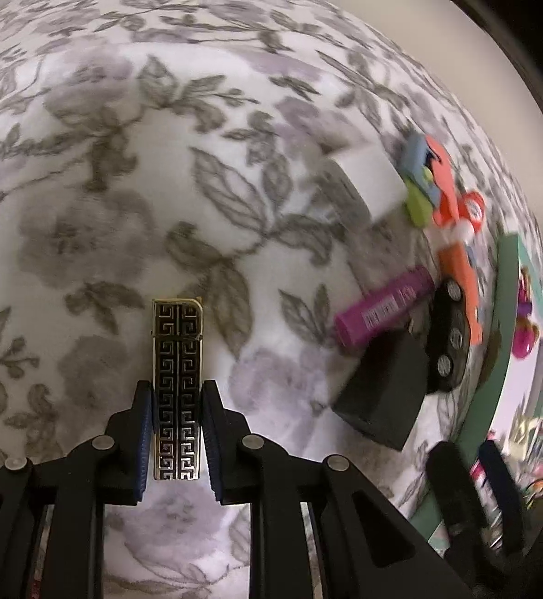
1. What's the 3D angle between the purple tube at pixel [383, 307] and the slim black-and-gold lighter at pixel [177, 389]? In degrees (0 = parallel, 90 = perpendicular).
63°
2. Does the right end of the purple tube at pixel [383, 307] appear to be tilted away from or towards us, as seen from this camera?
away
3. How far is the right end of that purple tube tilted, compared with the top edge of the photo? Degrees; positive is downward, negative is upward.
-38
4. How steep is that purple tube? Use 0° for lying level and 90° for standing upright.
3°
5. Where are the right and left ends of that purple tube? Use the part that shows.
[427, 270] and [337, 341]
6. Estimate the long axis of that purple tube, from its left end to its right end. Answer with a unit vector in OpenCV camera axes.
x=0.83, y=-0.46, z=0.30
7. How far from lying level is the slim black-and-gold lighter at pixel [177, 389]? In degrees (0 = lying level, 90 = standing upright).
3°
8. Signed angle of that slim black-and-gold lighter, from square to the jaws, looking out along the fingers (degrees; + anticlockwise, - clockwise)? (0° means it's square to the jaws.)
2
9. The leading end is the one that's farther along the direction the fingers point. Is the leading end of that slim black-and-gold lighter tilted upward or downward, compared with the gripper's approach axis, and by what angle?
75° up
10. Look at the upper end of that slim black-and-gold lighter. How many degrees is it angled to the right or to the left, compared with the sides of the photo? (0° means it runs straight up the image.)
1° left
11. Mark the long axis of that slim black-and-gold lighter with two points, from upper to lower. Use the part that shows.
[175, 298] and [180, 480]
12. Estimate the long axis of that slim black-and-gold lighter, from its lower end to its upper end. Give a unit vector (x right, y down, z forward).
x=-0.04, y=-1.00, z=0.05
